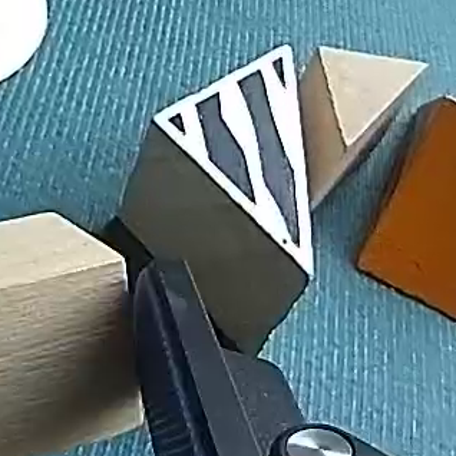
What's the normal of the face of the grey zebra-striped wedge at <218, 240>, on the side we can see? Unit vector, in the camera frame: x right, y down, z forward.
[-0.66, 0.42, -0.62]
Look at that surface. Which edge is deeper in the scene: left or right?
Left
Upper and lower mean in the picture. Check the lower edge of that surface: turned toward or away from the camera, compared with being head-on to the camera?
Away
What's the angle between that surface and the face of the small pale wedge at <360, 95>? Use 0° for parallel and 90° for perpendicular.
87°
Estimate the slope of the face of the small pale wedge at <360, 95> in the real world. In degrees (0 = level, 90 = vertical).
2°
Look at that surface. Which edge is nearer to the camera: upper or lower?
Lower
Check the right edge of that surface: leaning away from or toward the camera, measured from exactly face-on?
Away
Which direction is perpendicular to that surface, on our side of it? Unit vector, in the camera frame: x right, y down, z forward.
[0.31, -0.54, -0.78]
